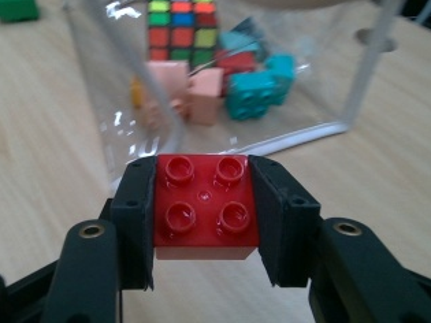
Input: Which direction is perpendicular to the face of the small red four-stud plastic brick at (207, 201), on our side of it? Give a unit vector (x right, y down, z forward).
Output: (0.14, -0.48, -0.86)
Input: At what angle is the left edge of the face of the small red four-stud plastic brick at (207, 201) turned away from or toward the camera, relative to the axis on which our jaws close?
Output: 1° toward the camera
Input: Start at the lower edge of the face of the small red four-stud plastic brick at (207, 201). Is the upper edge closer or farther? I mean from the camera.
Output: farther
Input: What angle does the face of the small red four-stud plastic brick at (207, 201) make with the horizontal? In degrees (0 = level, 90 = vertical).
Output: 7°
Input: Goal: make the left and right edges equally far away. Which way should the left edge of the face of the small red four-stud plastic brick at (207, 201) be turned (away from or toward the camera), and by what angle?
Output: turn it 7° away from the camera
